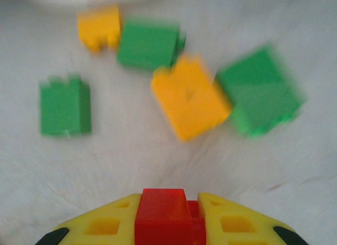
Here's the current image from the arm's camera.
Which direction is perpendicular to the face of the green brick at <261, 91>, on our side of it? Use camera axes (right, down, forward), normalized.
x=-0.14, y=-0.10, z=-0.98
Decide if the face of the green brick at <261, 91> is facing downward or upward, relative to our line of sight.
up
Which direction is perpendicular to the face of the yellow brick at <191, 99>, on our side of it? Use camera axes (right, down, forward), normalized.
x=-0.16, y=-0.11, z=-0.98
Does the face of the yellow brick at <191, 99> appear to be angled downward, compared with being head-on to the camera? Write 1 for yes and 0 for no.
0
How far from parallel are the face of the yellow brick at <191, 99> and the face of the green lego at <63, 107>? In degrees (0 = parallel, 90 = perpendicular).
0°
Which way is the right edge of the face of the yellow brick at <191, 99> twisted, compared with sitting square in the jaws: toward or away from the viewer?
toward
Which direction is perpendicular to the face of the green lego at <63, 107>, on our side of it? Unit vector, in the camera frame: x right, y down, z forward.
x=-0.15, y=-0.11, z=-0.98
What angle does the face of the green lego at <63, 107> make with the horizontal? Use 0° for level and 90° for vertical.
1°
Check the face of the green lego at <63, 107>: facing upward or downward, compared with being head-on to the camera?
up
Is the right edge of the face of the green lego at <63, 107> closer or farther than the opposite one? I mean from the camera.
closer
